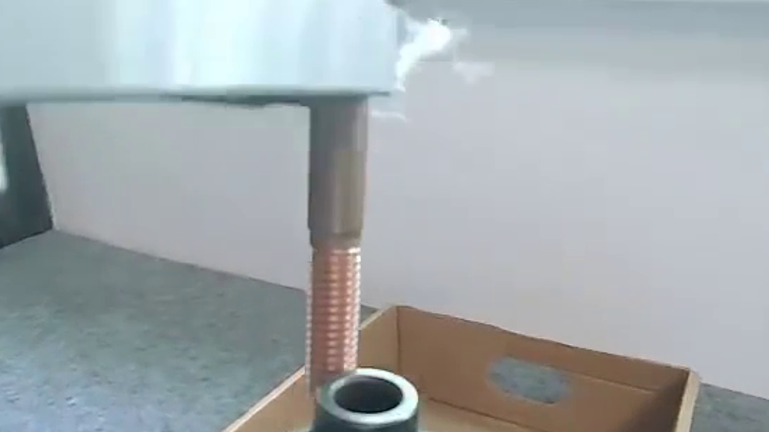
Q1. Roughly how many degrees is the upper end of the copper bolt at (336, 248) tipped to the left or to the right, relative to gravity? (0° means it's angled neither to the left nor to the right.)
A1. 8 degrees to the right

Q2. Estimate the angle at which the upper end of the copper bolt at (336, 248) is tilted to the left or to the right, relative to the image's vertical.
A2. 2 degrees to the right

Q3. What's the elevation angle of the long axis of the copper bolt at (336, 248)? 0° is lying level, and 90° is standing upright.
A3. 82 degrees

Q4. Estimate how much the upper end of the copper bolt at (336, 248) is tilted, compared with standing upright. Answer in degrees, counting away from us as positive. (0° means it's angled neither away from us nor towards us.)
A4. 2

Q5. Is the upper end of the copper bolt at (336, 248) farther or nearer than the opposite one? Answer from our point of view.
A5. nearer

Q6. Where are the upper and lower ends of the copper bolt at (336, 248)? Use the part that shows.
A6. (339, 97) and (332, 389)

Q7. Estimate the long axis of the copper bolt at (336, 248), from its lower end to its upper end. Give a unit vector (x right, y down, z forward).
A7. [0.07, -0.96, -0.27]

